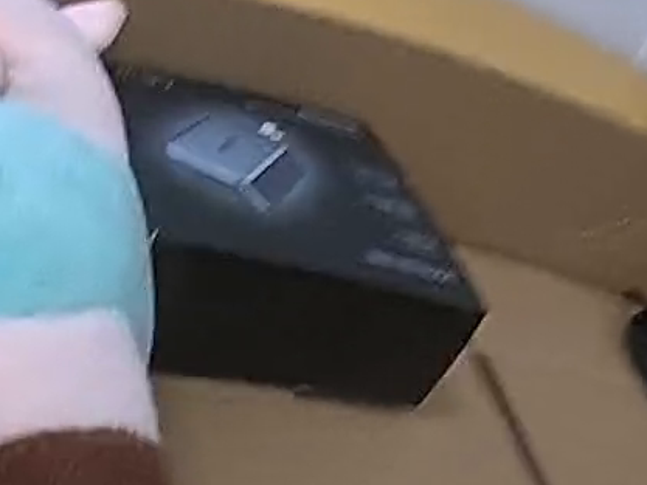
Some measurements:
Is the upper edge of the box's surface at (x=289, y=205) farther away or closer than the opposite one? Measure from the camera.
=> farther away
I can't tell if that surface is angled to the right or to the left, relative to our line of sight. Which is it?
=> right
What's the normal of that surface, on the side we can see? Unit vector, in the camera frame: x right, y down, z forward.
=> [0.44, -0.75, -0.49]
